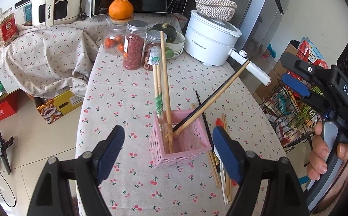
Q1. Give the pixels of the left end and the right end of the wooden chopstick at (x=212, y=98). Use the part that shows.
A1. (x=171, y=134) and (x=249, y=60)

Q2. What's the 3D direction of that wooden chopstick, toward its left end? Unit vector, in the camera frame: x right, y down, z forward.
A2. (-0.69, 0.65, 0.31)

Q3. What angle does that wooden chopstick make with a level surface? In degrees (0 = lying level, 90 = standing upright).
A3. 54°

